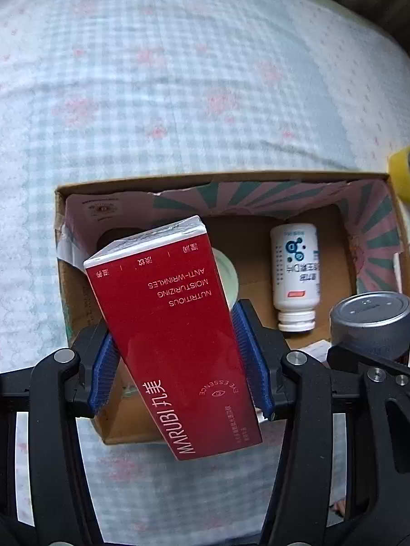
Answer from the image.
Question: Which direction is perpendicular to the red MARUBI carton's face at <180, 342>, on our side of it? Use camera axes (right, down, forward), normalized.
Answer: [0.07, 0.27, -0.96]

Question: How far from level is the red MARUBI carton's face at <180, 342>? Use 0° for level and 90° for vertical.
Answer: 21°

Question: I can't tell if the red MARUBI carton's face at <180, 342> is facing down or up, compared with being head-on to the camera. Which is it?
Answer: down

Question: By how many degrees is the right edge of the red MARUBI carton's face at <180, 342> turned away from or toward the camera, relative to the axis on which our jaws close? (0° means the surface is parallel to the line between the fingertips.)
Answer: toward the camera by 1°

